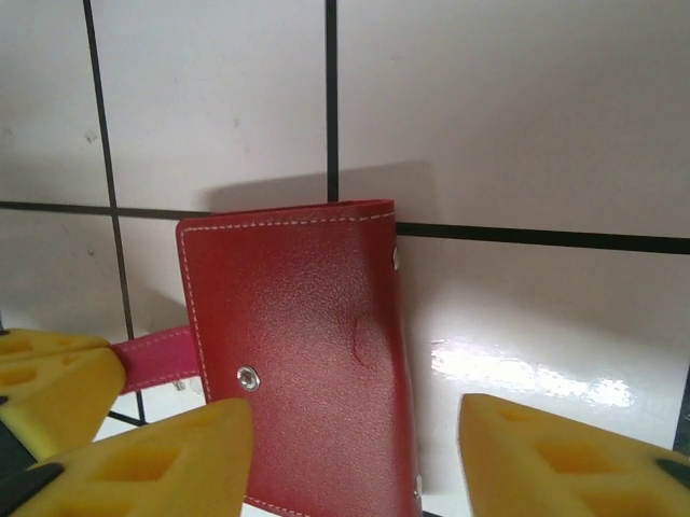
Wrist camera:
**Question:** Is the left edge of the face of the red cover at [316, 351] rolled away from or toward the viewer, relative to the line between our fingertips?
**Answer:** away from the viewer

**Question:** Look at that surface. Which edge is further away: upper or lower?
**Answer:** the lower edge

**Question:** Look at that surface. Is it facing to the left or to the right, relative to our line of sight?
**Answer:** to the left

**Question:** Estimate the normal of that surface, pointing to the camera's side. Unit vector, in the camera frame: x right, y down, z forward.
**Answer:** [-0.40, 0.21, -0.89]

